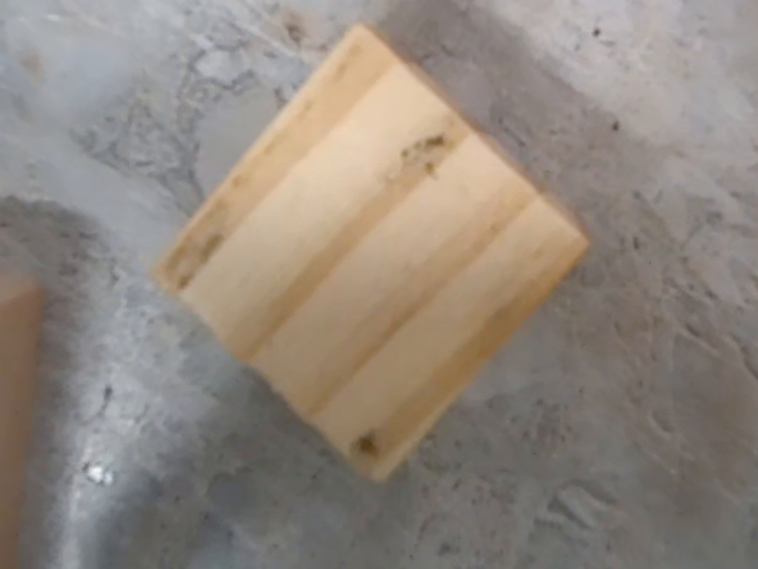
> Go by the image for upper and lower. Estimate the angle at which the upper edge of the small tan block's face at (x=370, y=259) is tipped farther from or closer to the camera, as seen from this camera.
12 degrees closer to the camera
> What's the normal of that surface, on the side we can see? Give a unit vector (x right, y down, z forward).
x=-0.13, y=0.23, z=-0.96
